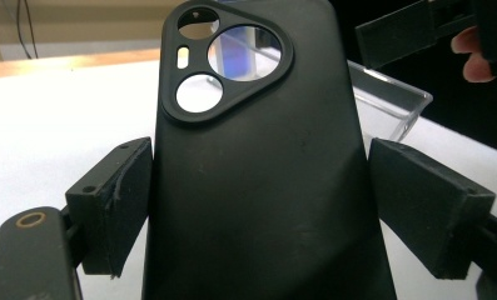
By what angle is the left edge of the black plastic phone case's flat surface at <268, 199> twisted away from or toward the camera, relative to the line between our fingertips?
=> 3 deg away.
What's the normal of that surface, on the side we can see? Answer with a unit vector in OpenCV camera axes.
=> (0.01, -0.26, -0.96)
